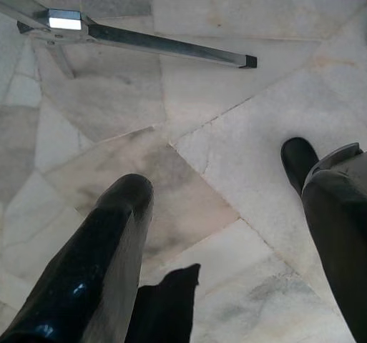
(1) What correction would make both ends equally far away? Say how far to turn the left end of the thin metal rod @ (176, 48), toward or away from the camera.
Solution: turn it away from the camera by 42°
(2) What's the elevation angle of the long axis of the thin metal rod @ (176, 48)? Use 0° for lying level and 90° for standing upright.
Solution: 56°
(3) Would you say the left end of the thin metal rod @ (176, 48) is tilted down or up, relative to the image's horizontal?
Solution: up
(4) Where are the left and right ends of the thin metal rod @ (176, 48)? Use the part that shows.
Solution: (88, 32) and (256, 64)
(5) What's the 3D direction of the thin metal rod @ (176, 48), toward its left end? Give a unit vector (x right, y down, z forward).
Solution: x=-0.75, y=0.15, z=-0.64
